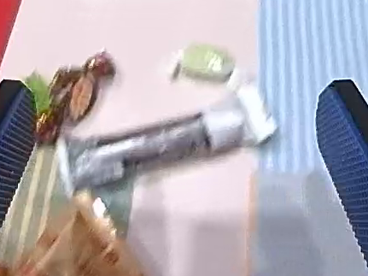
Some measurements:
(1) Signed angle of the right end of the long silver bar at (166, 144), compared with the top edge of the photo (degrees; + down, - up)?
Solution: -16
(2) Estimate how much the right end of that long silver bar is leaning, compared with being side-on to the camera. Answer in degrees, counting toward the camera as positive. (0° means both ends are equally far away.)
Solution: -5
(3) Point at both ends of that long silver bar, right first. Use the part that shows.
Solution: (271, 110) and (60, 171)
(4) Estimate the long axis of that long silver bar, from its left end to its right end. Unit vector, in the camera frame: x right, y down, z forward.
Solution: (0.95, -0.29, 0.12)
